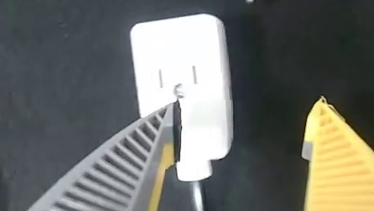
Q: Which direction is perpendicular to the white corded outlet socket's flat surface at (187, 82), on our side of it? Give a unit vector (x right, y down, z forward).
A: x=-0.25, y=0.09, z=-0.96
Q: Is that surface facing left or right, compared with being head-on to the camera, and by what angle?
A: Left by 14 degrees
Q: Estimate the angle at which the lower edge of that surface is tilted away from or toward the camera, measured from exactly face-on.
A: Away from the camera by 2 degrees
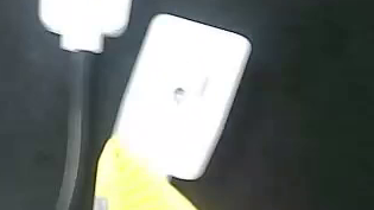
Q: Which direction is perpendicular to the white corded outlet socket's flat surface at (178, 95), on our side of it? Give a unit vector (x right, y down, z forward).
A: x=0.12, y=-0.10, z=-0.99
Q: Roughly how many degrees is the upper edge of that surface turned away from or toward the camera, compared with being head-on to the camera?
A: Away from the camera by 6 degrees
